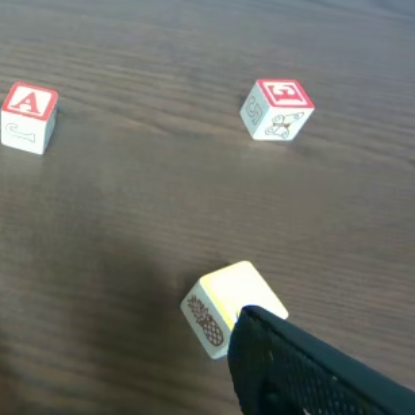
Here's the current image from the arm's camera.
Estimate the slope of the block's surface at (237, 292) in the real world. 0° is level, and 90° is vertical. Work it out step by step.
Normal (right, down, forward): [0.32, -0.57, -0.75]
Up: [0.34, -0.58, -0.74]
Result: 1 degree
